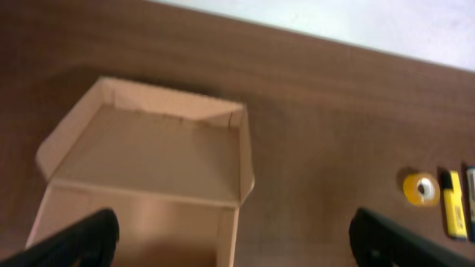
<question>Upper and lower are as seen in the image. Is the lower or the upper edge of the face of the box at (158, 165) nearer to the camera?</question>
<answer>Lower</answer>
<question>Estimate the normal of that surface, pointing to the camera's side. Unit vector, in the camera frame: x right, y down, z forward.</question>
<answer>x=0.26, y=-0.73, z=-0.63</answer>
